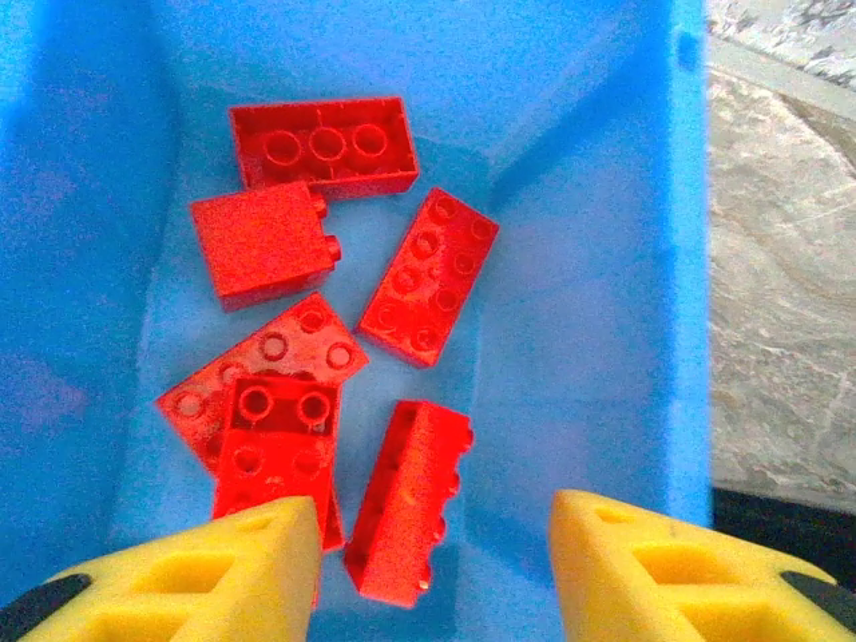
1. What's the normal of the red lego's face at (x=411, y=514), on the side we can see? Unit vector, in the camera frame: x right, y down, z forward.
x=0.31, y=-0.15, z=-0.94
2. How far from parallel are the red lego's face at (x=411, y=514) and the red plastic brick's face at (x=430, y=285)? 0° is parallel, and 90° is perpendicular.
3 degrees
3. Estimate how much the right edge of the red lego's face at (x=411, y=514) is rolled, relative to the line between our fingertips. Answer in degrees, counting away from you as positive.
19
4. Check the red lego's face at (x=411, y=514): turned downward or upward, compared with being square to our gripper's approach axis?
upward
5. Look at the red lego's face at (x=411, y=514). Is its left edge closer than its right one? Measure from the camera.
yes
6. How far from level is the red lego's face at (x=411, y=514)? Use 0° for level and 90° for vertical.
0 degrees
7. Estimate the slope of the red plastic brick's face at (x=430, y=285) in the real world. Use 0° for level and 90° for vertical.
4 degrees
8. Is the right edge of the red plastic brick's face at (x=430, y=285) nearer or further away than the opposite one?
further away
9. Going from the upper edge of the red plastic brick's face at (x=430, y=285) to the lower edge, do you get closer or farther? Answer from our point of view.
closer
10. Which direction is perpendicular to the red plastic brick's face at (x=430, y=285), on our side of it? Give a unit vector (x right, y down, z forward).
x=0.25, y=-0.14, z=-0.96
